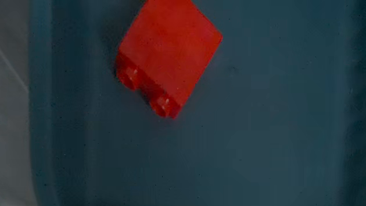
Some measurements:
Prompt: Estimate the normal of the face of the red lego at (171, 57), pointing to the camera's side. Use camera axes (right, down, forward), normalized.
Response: (0.25, -0.37, -0.90)

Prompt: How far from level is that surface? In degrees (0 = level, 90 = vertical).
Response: 1 deg

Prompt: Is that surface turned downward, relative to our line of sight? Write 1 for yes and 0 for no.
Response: 0

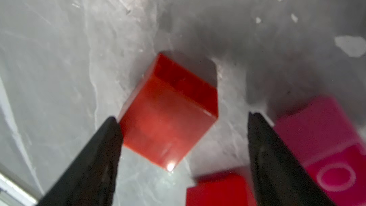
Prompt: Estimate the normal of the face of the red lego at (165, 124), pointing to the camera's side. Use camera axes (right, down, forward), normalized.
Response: (-0.04, 0.66, -0.75)

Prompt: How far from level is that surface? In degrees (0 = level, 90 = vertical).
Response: 2 deg

